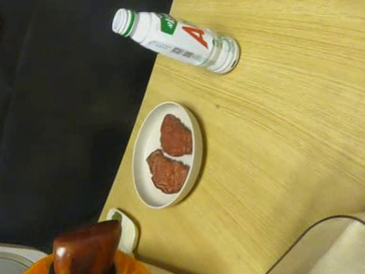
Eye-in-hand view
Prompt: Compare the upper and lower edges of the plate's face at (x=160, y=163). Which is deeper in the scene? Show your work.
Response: Normal (right, down, forward): (-0.81, -0.12, -0.58)
Result: Upper.

